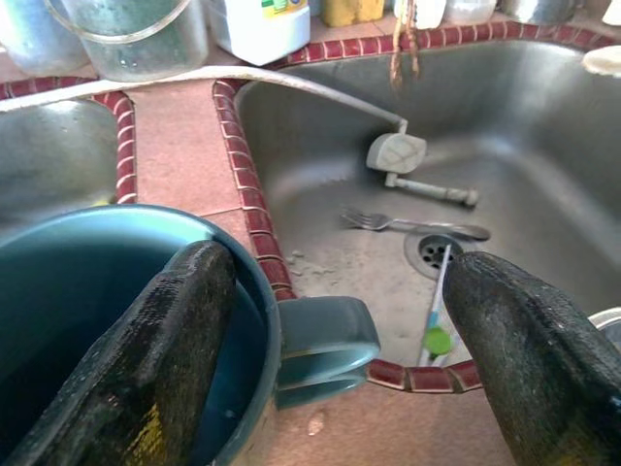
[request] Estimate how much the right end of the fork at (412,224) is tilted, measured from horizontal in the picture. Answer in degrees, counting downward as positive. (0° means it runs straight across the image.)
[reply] 6
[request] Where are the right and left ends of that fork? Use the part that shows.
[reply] (491,232) and (340,217)
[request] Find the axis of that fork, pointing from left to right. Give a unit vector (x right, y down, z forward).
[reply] (1.00, 0.10, -0.01)
